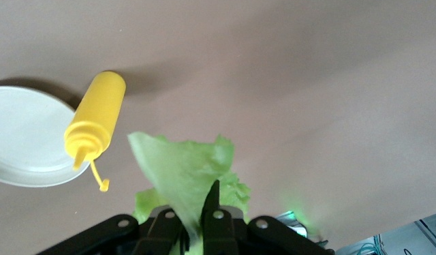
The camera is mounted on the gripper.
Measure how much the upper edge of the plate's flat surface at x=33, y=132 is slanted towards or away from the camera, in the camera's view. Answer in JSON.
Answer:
{"direction": "towards", "degrees": 40}
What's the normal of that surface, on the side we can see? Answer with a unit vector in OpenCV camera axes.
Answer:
x=0.13, y=0.60, z=-0.79
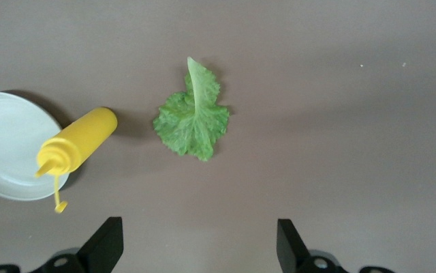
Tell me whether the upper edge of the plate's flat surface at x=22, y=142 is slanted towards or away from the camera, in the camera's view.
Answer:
Towards.
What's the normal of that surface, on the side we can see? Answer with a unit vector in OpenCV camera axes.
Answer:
x=-0.02, y=0.38, z=-0.92
